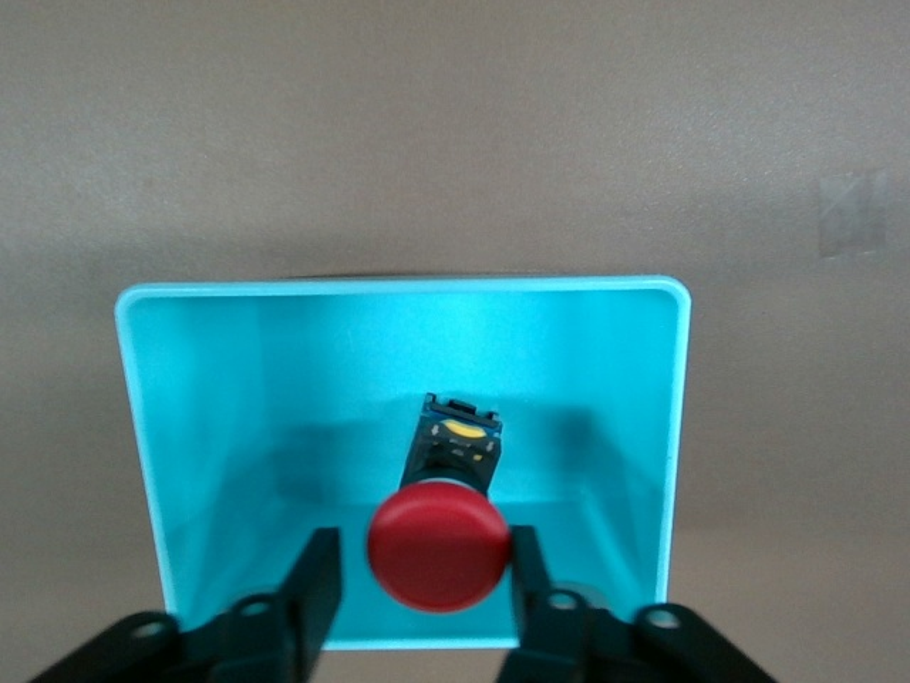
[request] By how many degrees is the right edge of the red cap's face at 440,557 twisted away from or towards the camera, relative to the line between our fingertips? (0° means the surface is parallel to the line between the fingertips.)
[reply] 2 degrees towards the camera
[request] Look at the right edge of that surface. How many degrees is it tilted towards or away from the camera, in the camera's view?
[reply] 4 degrees towards the camera
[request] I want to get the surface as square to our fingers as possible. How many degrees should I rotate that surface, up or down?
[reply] turn it 7 degrees up
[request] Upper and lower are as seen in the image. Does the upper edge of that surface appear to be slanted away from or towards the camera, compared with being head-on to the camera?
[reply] towards the camera
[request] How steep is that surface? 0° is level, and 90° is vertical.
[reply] 4 degrees
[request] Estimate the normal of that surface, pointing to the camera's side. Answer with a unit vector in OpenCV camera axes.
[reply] [-0.04, 0.20, -0.98]
